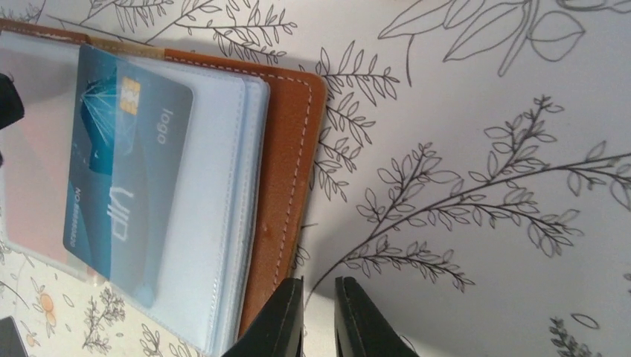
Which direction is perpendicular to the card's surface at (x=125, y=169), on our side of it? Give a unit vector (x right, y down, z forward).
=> x=-0.40, y=0.14, z=-0.91
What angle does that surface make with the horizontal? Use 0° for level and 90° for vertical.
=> 2°
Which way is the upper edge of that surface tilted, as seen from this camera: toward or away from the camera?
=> Toward
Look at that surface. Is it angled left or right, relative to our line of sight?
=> Left
